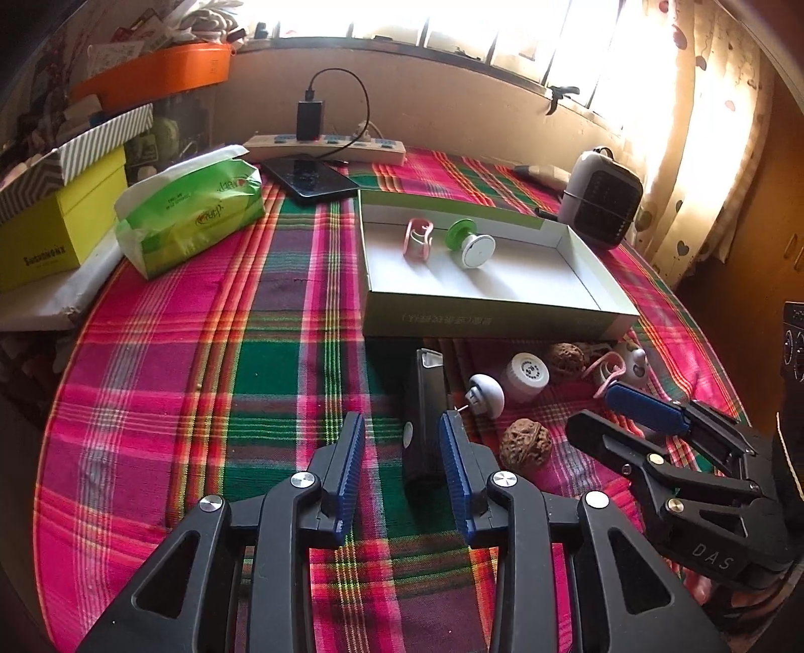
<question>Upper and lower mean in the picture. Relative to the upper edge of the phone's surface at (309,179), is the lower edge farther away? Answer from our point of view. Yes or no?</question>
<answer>No.</answer>
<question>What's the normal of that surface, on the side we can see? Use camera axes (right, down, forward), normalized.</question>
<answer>(0.19, -0.66, -0.72)</answer>
